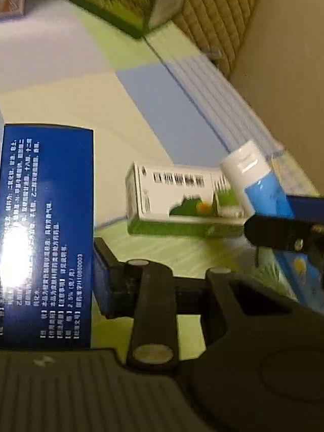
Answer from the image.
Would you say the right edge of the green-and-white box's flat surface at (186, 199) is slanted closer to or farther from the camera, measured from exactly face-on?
farther from the camera
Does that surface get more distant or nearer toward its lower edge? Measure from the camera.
nearer
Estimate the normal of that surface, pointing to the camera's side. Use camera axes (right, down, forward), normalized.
[0.35, -0.44, -0.83]
